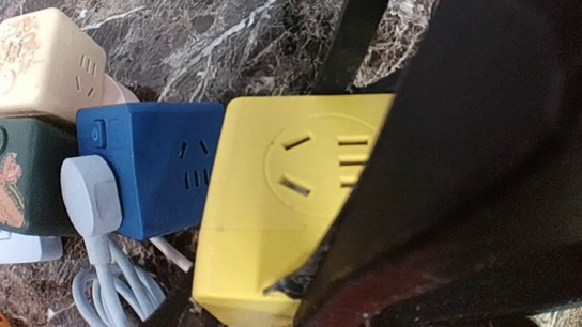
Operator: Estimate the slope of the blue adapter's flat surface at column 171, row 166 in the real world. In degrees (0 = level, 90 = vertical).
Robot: 61°
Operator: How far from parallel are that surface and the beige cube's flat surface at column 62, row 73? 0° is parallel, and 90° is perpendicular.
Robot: 25°
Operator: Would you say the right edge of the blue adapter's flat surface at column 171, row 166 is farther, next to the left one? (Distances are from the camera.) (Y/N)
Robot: Y
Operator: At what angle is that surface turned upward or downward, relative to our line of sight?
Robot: 0°
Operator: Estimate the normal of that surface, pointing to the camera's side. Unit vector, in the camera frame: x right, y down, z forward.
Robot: [0.81, -0.03, -0.58]
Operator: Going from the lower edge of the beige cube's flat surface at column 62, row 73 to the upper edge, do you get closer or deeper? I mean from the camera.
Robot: deeper
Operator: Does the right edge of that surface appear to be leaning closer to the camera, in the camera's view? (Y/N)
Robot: N
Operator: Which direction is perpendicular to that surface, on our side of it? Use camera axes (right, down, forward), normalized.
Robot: [0.97, -0.12, -0.19]
